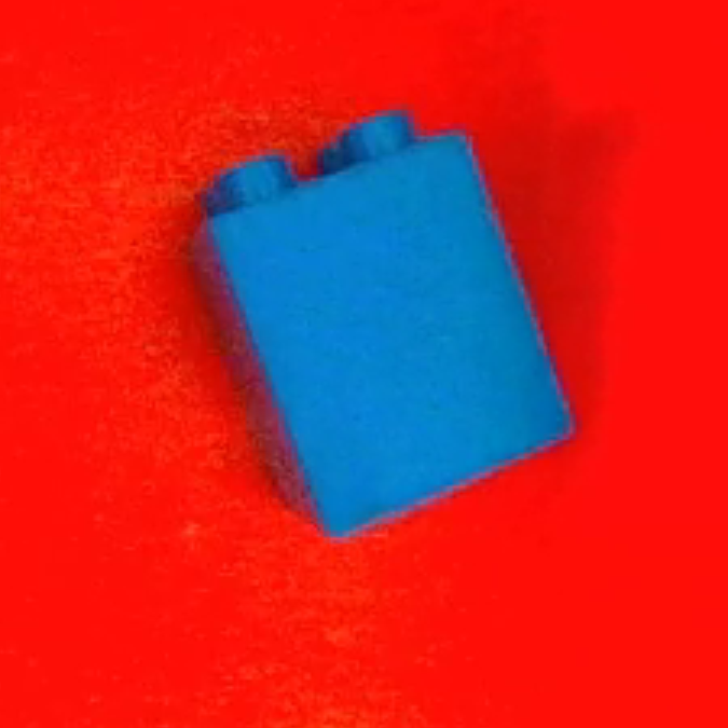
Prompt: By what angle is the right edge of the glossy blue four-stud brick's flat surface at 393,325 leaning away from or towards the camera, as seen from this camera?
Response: Away from the camera by 14°

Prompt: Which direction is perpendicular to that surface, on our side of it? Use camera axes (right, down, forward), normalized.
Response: [0.22, 0.00, -0.98]

